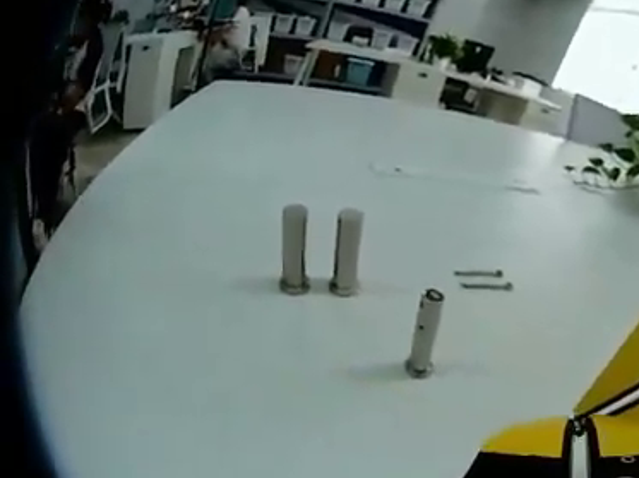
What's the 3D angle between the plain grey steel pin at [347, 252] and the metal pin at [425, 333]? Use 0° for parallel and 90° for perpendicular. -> 1 degree
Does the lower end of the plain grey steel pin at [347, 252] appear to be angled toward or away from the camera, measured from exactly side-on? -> away from the camera
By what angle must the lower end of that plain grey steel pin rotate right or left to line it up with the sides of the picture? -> turn it right by 5 degrees
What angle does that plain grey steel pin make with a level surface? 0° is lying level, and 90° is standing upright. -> 89 degrees
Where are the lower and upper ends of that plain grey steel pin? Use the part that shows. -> [344, 296] and [352, 209]
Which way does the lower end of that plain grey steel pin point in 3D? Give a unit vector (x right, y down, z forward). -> [-0.05, 0.86, 0.50]
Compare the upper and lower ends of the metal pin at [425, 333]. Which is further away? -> the lower end
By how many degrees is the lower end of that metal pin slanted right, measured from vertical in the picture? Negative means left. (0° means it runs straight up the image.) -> -11
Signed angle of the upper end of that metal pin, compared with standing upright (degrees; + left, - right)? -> 1
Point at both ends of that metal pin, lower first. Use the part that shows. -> [417, 378] and [434, 289]
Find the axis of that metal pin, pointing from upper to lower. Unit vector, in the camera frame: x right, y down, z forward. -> [-0.05, 0.86, 0.51]
